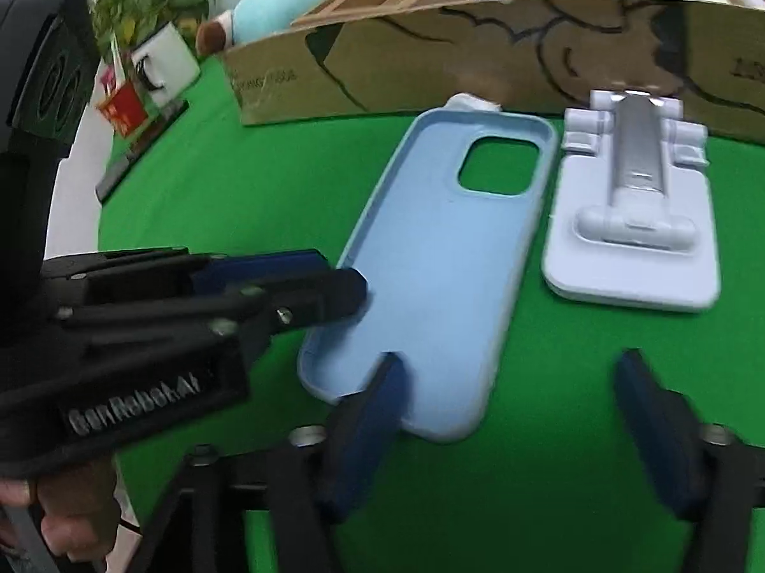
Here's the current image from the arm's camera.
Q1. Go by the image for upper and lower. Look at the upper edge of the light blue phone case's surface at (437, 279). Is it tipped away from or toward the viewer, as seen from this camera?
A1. Away.

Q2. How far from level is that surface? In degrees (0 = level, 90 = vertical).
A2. 1°.

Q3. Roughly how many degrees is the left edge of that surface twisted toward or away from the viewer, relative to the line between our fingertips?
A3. Away by 6°.

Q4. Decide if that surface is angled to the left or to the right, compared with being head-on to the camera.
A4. Left.

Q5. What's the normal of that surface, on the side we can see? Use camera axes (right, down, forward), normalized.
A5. [-0.37, -0.47, -0.80]

